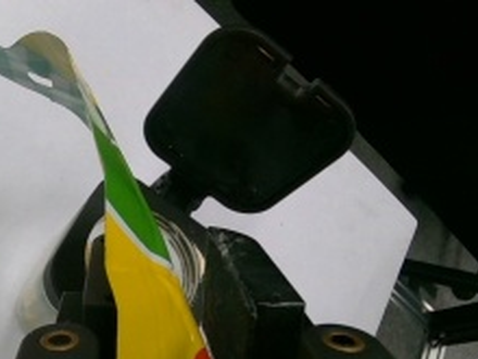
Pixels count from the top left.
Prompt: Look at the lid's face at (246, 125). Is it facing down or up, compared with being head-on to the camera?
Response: down

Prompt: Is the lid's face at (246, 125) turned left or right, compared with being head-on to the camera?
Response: left

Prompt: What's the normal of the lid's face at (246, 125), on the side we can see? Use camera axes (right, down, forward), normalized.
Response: [-0.20, 0.56, -0.80]

